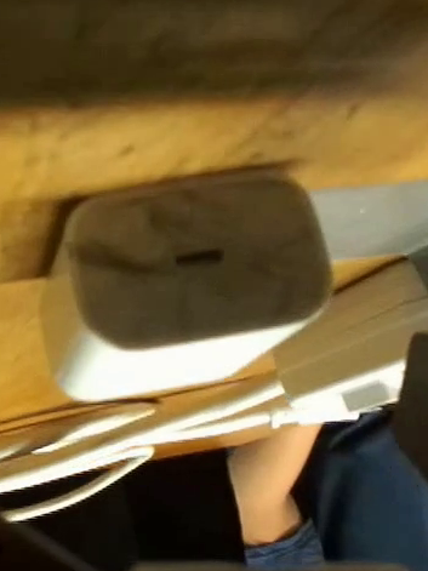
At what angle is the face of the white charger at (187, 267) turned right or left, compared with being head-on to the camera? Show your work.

Normal (right, down, forward): (0.28, -0.22, -0.94)
Result: 15 degrees right

